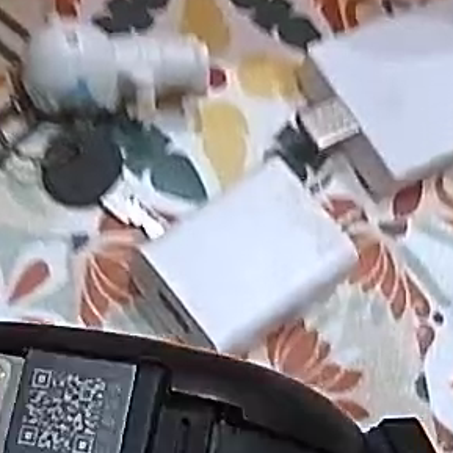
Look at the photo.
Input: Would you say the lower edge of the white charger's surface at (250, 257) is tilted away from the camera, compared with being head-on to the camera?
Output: No.
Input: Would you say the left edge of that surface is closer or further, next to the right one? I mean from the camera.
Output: Closer.
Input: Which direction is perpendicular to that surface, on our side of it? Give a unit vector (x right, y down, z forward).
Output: [0.18, -0.39, -0.90]
